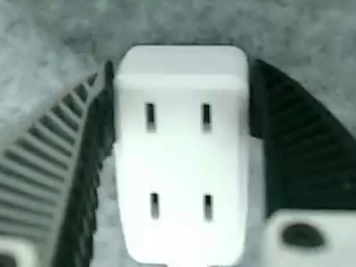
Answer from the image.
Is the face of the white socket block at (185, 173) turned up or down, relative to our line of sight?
Down
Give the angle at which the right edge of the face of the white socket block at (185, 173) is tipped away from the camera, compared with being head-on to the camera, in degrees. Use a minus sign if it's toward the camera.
-5
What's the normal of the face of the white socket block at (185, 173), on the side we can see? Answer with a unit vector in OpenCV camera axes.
[-0.09, 0.55, -0.83]
